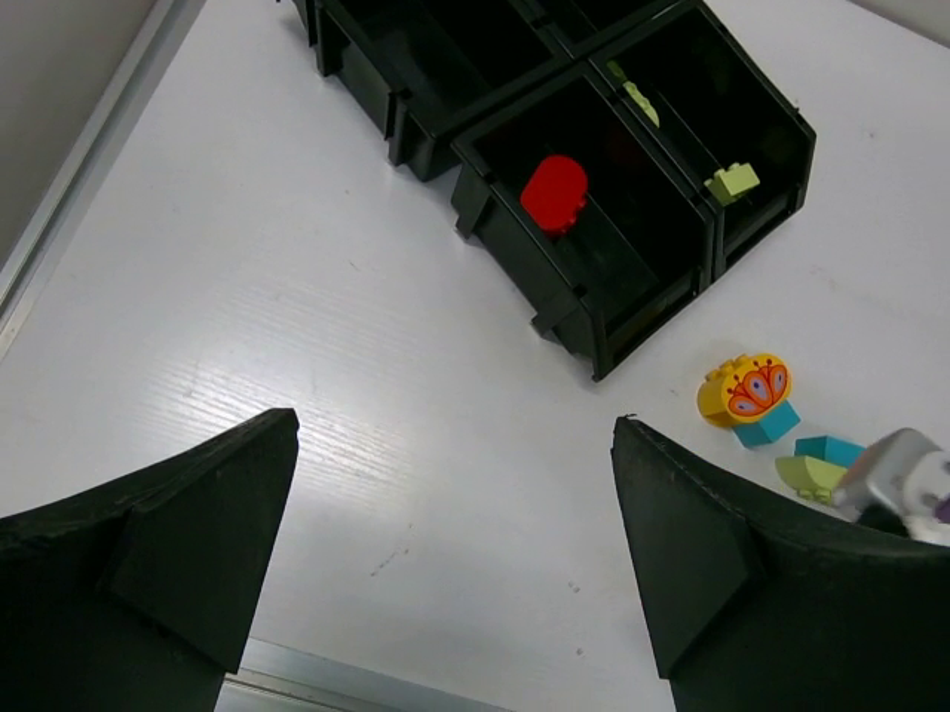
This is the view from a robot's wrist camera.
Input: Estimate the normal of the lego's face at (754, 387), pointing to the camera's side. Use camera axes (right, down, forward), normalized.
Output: (0.19, -0.23, -0.95)
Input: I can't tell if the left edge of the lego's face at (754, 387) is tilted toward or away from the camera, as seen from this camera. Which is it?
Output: toward
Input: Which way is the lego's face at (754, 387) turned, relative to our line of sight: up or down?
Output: up
